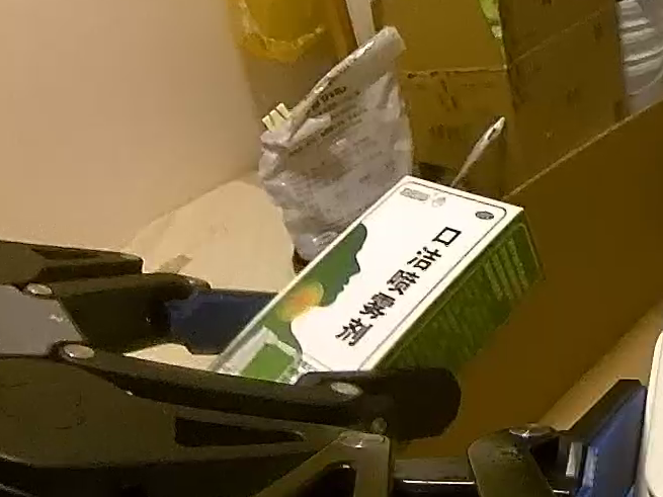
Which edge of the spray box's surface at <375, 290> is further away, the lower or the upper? the upper edge
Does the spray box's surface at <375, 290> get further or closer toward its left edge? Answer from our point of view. further
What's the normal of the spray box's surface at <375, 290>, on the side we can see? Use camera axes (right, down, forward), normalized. [-0.40, -0.73, -0.55]
